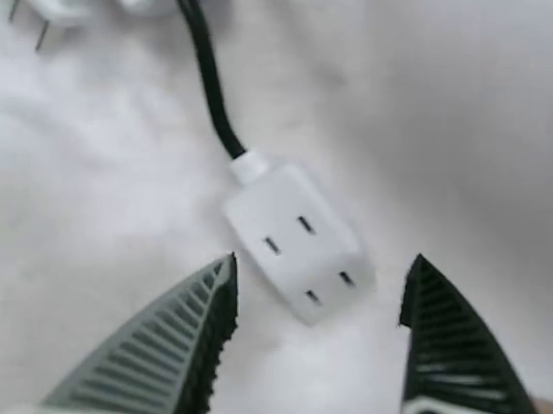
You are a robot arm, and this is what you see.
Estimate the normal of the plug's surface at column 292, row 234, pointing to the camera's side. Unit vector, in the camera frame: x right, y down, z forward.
[-0.04, 0.32, -0.95]
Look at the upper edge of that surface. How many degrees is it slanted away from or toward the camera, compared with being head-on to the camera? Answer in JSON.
{"direction": "toward", "degrees": 22}
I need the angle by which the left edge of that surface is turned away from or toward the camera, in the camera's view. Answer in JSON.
{"direction": "none", "degrees": 0}
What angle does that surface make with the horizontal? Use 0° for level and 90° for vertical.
3 degrees
